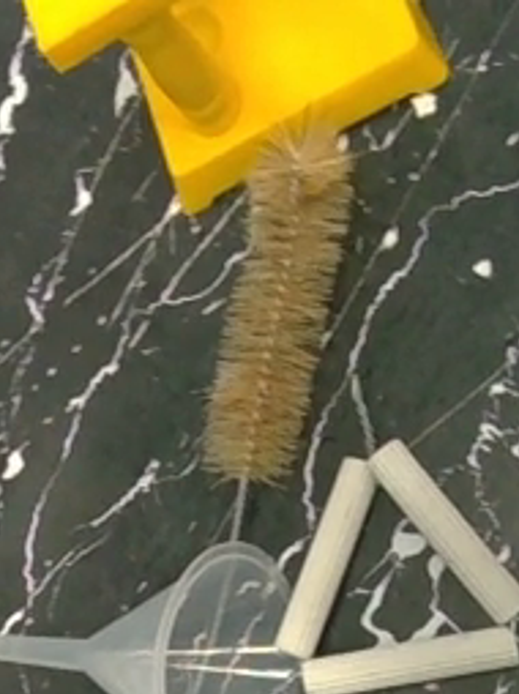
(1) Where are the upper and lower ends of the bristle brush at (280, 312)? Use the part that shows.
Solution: (314, 128) and (248, 482)
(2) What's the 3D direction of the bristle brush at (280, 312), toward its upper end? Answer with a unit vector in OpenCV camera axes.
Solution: (0.17, -0.98, 0.11)
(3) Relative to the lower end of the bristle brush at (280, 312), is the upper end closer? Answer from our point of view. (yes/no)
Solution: No.
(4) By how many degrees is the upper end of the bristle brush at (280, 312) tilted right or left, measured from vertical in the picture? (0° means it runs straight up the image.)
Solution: 11 deg right.
